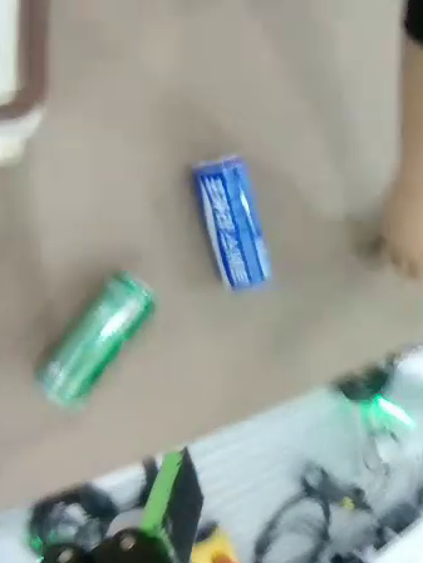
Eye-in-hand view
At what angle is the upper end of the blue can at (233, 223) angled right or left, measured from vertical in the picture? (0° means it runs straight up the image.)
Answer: left by 16 degrees
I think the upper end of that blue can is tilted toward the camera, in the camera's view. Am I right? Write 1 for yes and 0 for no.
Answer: 1
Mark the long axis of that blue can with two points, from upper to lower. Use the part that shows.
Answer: (215, 158) and (252, 288)
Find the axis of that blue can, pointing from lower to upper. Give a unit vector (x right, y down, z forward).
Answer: (-0.29, -0.90, -0.32)
